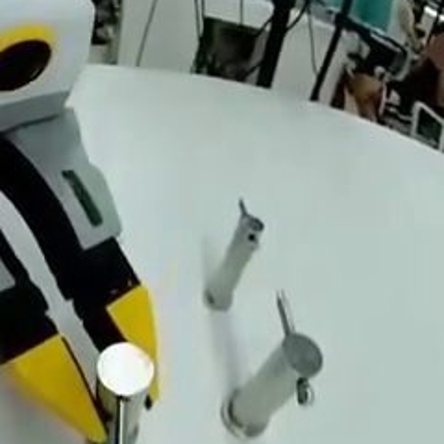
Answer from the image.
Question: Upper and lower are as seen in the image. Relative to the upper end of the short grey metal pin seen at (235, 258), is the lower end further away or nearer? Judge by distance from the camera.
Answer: further away

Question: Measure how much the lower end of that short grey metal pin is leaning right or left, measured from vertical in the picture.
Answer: left by 26°

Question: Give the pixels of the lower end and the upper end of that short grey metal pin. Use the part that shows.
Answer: (211, 307) and (259, 209)

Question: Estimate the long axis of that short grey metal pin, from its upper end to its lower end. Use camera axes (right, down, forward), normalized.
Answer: [-0.31, 0.75, 0.59]

